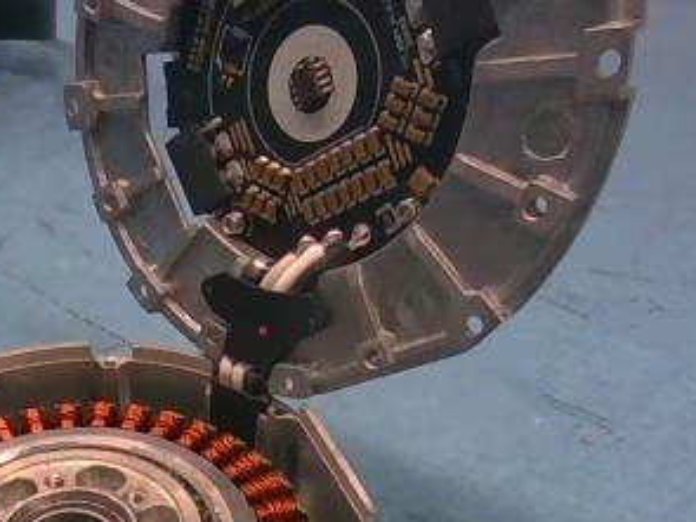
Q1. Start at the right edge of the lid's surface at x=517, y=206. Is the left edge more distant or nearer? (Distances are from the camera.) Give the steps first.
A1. Normal (right, down, forward): (-0.53, 0.08, -0.84)
Result: more distant

